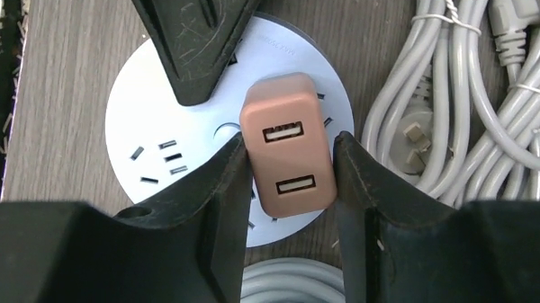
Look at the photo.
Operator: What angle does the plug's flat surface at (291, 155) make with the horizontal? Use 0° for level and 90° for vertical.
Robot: 14 deg.
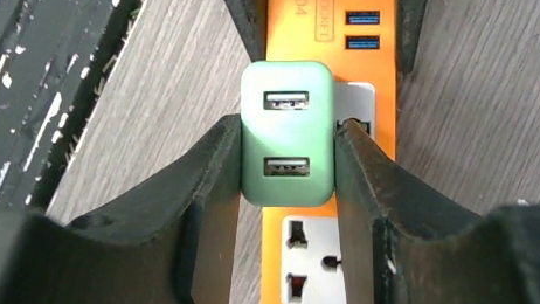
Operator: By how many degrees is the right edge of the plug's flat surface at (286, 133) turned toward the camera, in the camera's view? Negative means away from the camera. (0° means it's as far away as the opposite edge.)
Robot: 5
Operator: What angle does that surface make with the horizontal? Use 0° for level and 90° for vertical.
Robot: 5 deg.
